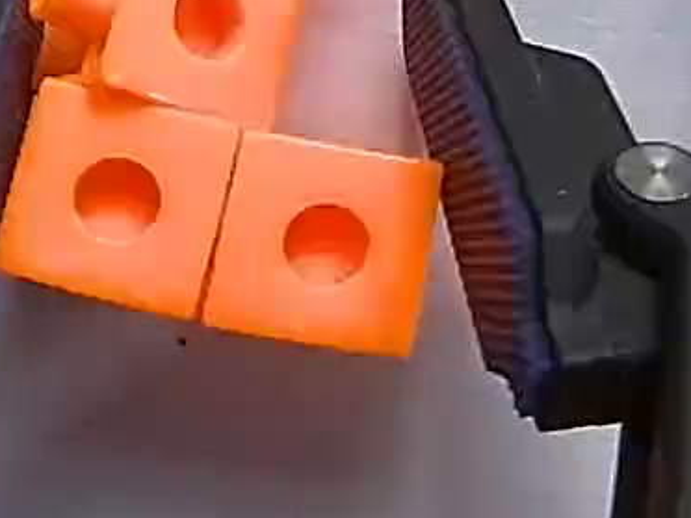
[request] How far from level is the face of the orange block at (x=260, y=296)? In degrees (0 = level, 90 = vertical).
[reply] 20 degrees
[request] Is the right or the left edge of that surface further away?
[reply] Right
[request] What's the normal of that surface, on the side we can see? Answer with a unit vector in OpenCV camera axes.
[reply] [0.25, 0.10, -0.96]
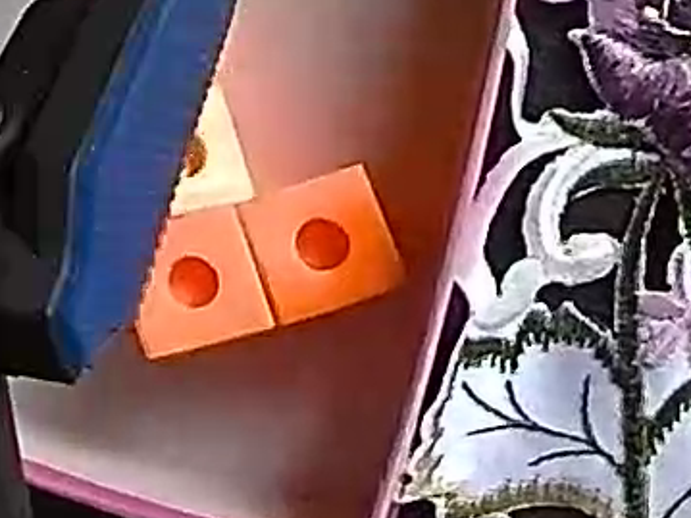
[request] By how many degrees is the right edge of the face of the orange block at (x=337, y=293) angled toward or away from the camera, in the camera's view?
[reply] 5 degrees toward
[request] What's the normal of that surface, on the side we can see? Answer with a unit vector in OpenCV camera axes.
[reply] [-0.08, -0.04, -1.00]
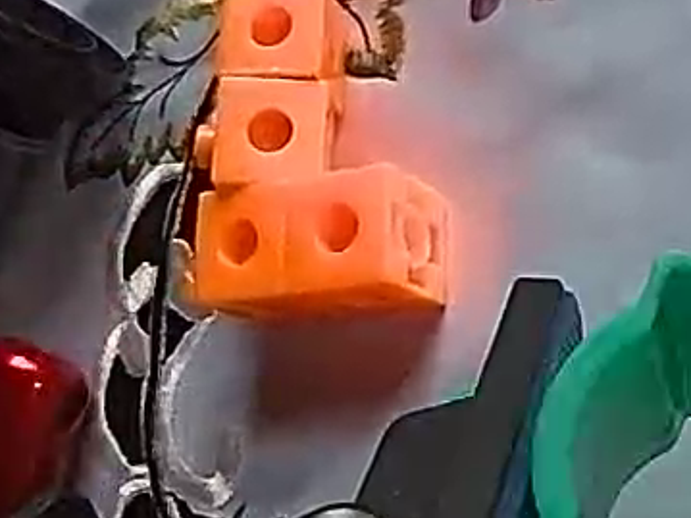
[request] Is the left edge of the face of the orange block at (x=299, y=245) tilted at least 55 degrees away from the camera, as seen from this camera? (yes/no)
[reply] No
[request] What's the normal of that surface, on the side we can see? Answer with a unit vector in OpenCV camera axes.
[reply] [-0.51, -0.22, -0.83]
